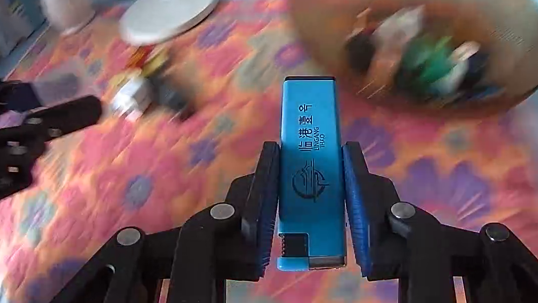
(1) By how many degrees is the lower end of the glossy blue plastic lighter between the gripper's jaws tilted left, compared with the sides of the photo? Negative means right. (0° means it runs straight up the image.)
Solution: -1
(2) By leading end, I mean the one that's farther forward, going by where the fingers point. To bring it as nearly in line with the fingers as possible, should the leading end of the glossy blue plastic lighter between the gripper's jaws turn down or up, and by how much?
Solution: turn it down by 42 degrees
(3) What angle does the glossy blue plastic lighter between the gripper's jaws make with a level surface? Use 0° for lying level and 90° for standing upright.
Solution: 15 degrees
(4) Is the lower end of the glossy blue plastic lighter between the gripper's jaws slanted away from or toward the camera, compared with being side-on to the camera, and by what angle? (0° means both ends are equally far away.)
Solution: toward the camera by 15 degrees
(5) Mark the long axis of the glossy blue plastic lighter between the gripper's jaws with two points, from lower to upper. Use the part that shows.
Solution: 312,271 and 310,76
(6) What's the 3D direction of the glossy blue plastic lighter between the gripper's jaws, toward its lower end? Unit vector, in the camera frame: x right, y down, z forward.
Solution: x=-0.04, y=0.95, z=-0.31
